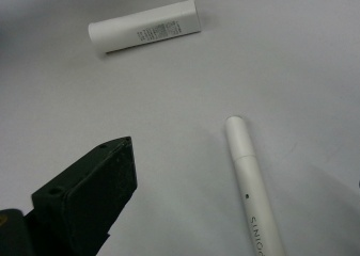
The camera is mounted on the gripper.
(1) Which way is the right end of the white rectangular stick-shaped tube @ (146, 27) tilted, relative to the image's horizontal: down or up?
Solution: Up
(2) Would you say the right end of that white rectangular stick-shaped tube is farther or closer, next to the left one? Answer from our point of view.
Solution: Closer
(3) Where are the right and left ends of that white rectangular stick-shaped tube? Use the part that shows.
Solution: (198, 16) and (91, 39)
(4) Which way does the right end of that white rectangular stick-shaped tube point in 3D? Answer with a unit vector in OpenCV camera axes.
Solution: [0.96, -0.20, -0.20]
